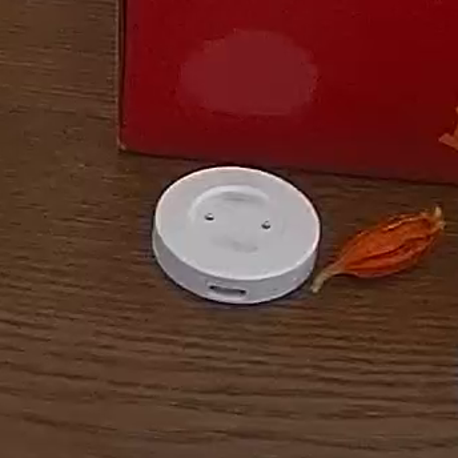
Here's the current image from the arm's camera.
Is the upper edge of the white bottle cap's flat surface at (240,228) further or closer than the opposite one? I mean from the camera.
further
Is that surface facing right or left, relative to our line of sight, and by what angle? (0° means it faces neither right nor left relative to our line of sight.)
8° right
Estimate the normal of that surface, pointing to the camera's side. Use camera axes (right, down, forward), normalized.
(0.09, -0.71, -0.70)
